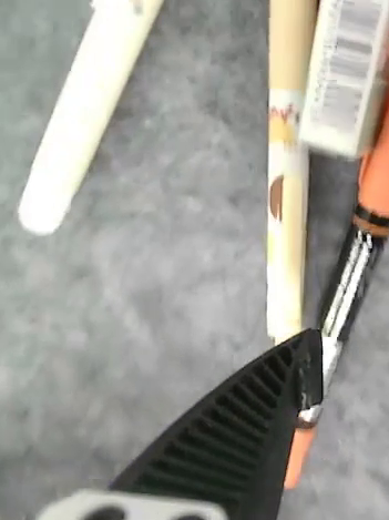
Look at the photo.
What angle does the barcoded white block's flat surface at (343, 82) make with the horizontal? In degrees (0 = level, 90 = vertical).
4 deg
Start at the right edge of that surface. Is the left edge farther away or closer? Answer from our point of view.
farther away
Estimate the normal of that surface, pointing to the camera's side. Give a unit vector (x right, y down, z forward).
x=-0.41, y=0.37, z=-0.84
